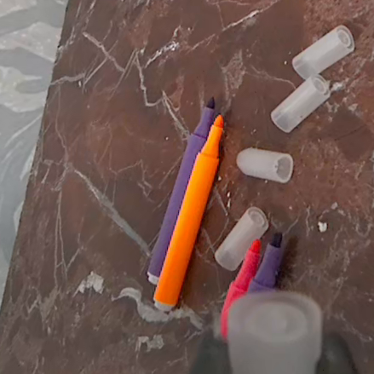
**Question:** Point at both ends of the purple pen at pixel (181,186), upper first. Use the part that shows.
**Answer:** (211,98) and (148,281)

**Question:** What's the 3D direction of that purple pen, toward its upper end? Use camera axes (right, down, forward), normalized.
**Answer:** (0.33, -0.93, -0.17)

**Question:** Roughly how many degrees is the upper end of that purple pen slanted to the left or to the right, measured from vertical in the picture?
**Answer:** To the right by 19°.

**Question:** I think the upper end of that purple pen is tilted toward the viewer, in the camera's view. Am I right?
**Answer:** Yes.

